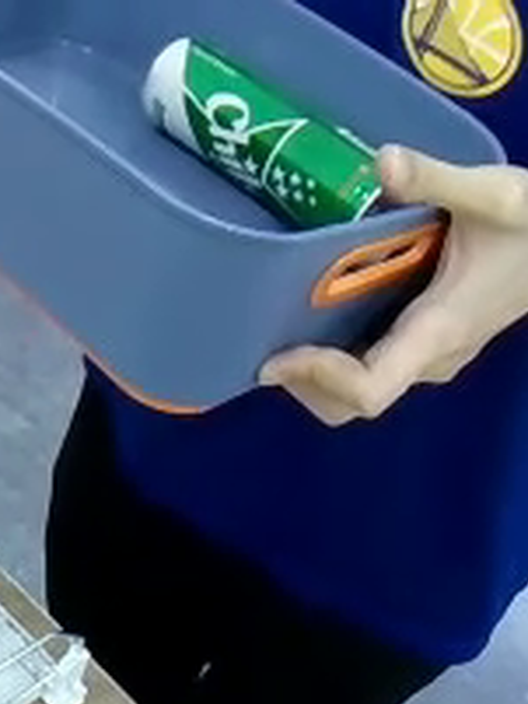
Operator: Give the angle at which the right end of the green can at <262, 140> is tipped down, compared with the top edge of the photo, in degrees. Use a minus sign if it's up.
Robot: 33
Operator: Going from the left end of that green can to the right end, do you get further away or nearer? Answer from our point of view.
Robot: nearer
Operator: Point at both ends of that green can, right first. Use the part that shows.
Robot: <372, 214> and <149, 71>
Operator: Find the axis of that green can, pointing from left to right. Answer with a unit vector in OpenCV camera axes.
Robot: x=0.70, y=0.56, z=-0.44
